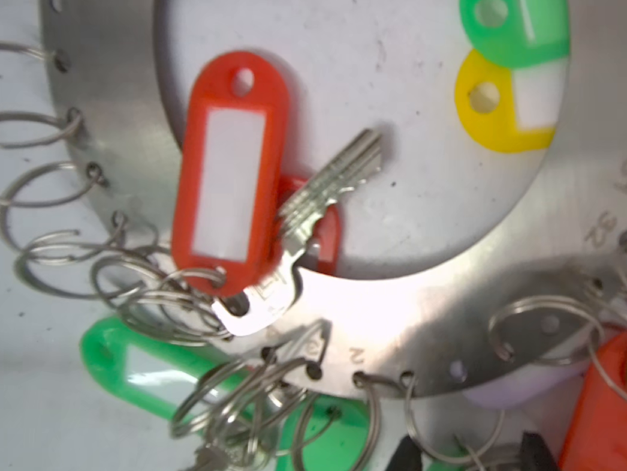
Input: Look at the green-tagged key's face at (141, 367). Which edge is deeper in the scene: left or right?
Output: the left edge
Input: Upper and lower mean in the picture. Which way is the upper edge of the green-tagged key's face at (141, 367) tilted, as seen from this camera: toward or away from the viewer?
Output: toward the viewer
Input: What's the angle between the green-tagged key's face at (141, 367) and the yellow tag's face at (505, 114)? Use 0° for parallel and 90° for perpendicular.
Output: 7 deg
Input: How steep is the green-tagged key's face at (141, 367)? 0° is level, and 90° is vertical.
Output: 2 deg
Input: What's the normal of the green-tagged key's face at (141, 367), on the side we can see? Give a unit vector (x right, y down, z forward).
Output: (-0.46, 0.24, -0.86)
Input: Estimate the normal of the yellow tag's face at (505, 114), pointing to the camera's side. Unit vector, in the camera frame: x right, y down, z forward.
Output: (-0.36, 0.21, -0.91)
